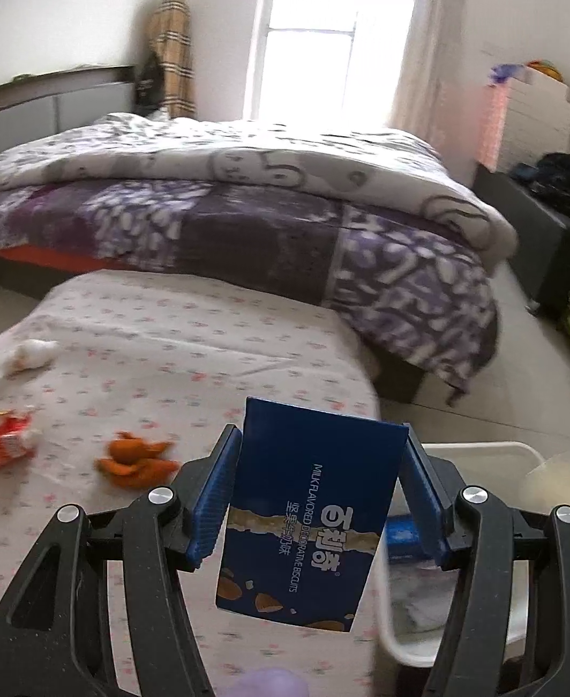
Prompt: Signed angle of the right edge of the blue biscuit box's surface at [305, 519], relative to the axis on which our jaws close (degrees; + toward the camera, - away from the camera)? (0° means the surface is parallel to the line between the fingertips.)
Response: 1

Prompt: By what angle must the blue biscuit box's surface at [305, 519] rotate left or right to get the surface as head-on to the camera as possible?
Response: Turn it 3° right

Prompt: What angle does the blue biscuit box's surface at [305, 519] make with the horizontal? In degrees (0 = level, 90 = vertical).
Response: 35°

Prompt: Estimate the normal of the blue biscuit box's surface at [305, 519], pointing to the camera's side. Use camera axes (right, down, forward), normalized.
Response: (-0.11, -0.20, -0.97)

